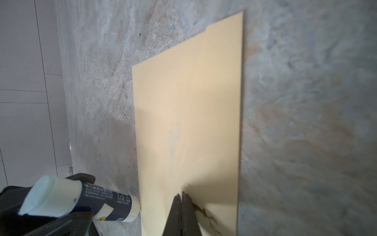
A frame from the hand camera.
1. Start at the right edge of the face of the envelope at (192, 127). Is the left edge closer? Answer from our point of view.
No.
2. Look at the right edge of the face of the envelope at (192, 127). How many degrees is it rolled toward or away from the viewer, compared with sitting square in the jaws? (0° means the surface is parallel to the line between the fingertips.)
43° toward.
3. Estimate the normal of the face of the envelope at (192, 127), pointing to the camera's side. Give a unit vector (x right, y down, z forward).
x=-0.64, y=0.05, z=-0.77
